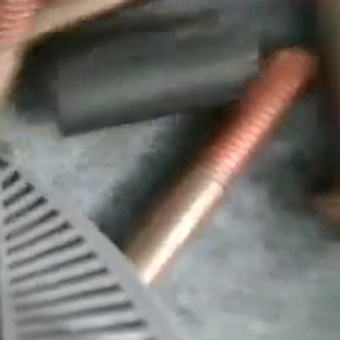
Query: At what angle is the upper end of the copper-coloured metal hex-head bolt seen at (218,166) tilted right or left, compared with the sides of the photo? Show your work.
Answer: Ends: upper (307,51); lower (134,273)
Result: 38° right.
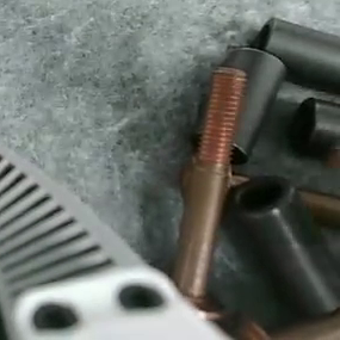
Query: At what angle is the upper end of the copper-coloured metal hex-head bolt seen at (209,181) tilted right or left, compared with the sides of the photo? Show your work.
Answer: Ends: upper (234,68); lower (183,299)
Result: 12° right.
